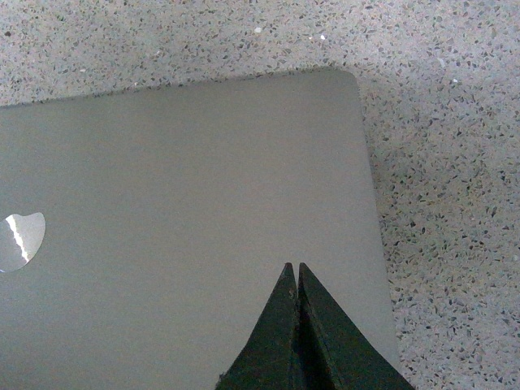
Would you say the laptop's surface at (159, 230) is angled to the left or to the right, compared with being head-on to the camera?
Left.

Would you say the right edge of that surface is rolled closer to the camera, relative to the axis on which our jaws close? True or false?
True.

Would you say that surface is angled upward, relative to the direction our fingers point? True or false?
True.

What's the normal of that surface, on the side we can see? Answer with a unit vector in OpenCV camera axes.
x=-0.18, y=-0.16, z=-0.97

